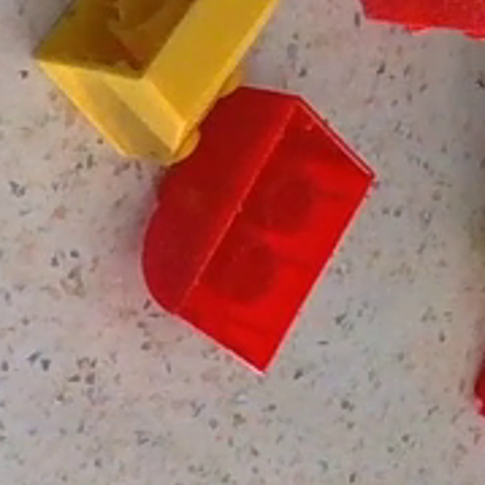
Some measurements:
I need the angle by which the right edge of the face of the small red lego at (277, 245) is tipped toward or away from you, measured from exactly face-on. Away by 40°
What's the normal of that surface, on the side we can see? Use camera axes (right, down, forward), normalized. [0.61, 0.16, -0.78]
